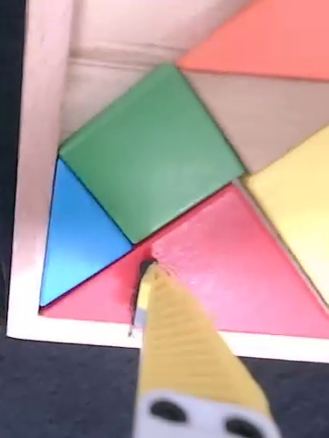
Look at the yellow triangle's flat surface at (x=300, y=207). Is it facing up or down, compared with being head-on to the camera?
Down
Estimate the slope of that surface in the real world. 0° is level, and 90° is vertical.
1°
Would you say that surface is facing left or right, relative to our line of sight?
Right
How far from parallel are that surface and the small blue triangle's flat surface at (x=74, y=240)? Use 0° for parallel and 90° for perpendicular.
1°
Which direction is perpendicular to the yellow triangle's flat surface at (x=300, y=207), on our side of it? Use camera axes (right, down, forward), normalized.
(0.25, 0.43, -0.87)
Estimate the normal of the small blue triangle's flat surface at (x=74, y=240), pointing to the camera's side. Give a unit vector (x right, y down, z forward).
(0.24, 0.43, -0.87)
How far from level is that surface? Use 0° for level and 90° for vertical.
1°
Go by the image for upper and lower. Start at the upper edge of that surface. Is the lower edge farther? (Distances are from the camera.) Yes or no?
Yes
